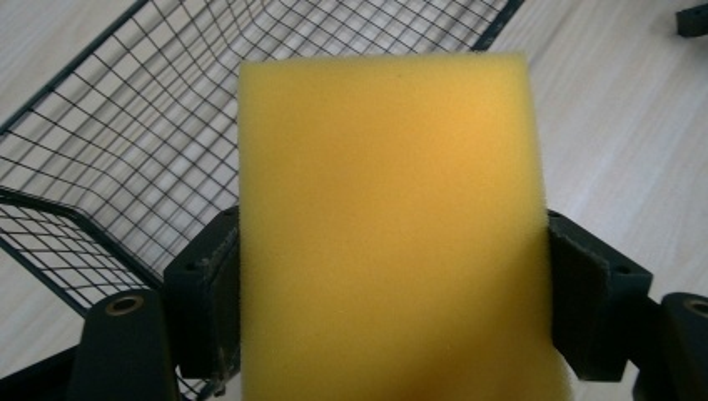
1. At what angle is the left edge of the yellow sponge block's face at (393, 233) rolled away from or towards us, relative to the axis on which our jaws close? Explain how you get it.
Normal (right, down, forward): x=0.02, y=-0.08, z=-1.00
Line between the fingertips: x=1.00, y=0.00, z=0.00
Result: 1° towards us.
